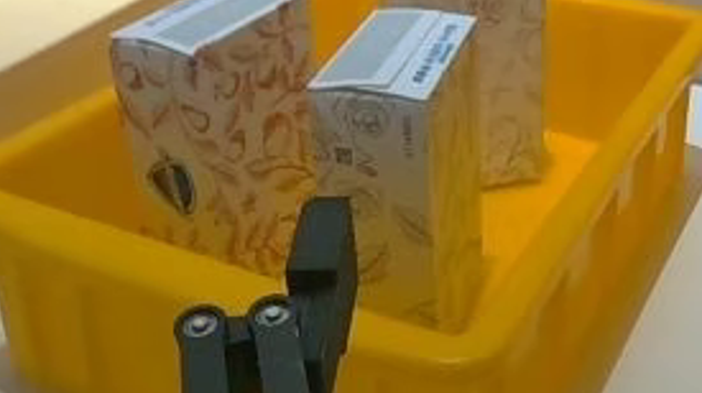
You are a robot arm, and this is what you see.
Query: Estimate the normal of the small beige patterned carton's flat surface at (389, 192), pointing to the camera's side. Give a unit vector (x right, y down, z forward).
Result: [-0.35, 0.52, -0.78]
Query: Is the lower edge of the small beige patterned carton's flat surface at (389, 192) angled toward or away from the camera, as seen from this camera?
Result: away
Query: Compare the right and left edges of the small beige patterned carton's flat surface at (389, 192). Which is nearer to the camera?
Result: right
